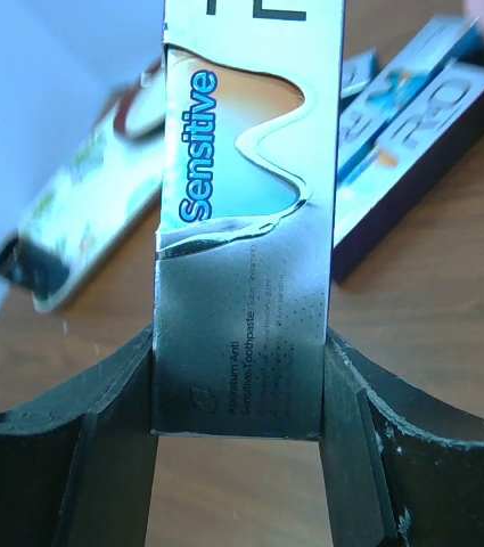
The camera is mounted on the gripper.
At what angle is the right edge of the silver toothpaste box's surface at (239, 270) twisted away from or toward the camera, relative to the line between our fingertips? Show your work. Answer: Normal (right, down, forward): [0.01, 0.04, -1.00]
Line between the fingertips: [1.00, 0.00, 0.00]
Result: away from the camera by 1 deg
